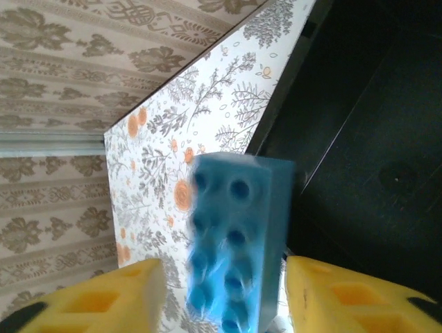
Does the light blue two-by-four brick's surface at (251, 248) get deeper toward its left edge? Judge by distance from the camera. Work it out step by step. Normal (right, down, forward): [-0.37, 0.18, -0.91]
Result: yes
